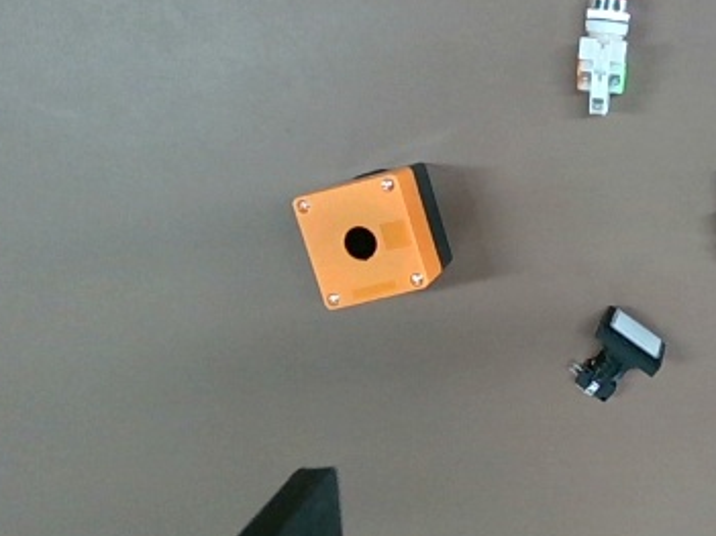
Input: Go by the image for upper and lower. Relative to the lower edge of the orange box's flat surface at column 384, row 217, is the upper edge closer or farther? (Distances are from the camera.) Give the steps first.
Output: Normal (right, down, forward): [-0.34, 0.25, -0.91]
Result: Closer.
